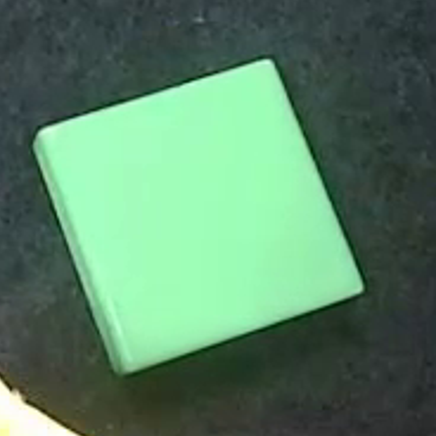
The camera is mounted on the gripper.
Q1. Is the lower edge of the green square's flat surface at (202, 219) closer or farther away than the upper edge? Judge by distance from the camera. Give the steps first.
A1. Normal (right, down, forward): x=0.26, y=-0.16, z=-0.95
Result: Closer.

